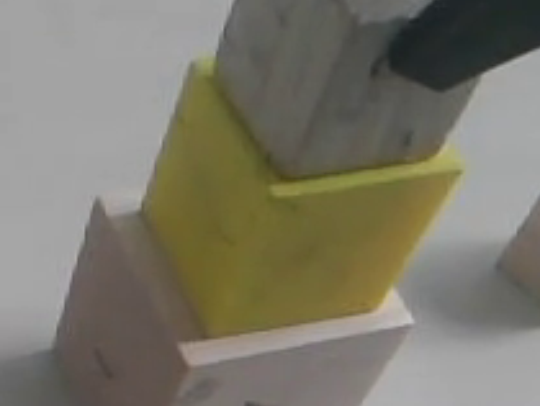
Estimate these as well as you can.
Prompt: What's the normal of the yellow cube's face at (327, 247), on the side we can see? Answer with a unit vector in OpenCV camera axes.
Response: (0.41, 0.67, -0.62)

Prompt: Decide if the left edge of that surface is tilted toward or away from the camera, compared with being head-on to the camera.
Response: Toward

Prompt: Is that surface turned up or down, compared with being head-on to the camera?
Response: Down

